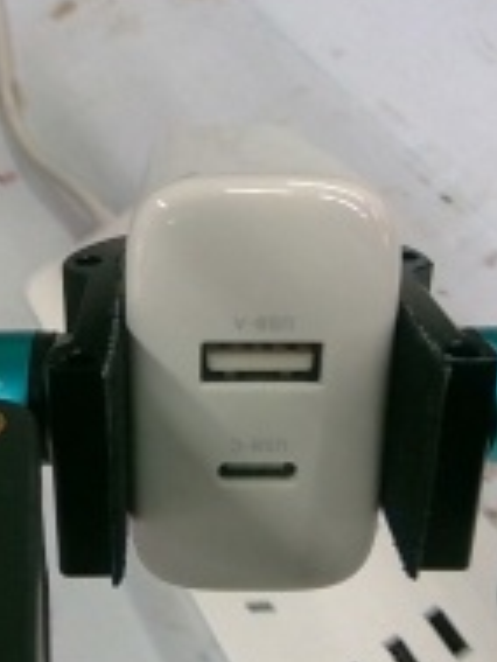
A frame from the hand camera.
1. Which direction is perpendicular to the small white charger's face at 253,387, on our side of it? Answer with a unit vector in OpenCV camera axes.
(0.09, 0.35, -0.93)
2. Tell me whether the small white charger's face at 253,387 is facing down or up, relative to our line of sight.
down
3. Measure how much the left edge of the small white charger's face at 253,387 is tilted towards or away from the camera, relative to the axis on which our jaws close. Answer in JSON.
{"direction": "away", "degrees": 1}
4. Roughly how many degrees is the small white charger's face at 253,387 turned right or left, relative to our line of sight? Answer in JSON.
{"direction": "right", "degrees": 6}
